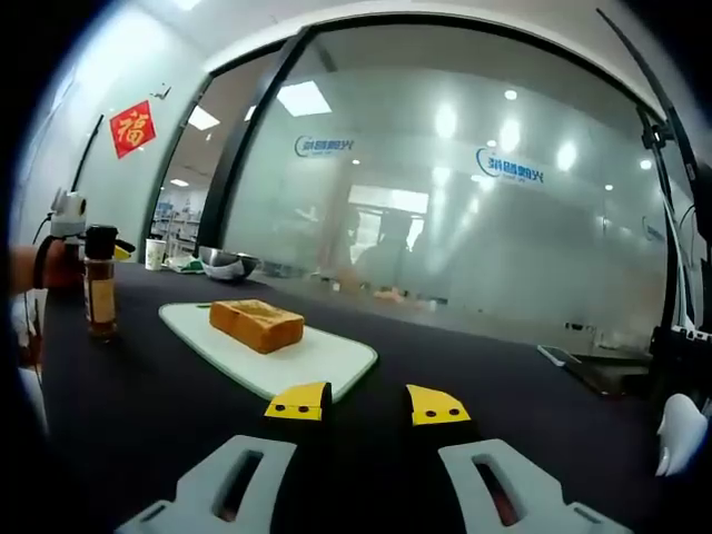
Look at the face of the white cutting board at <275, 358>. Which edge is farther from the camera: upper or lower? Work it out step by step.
Normal (right, down, forward): (0.20, -0.98, 0.01)
Result: the upper edge
